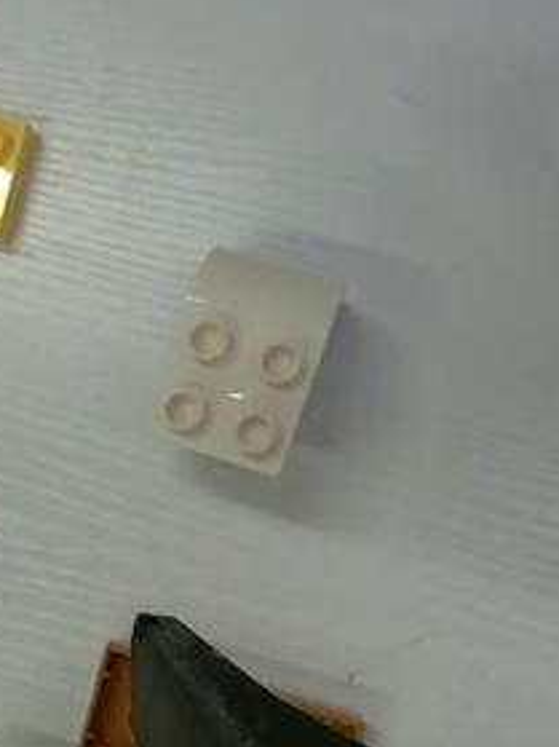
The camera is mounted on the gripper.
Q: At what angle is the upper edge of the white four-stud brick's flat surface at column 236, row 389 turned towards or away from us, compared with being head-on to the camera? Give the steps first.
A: Normal (right, down, forward): (0.01, -0.14, -0.99)
Result: Away by 7 deg
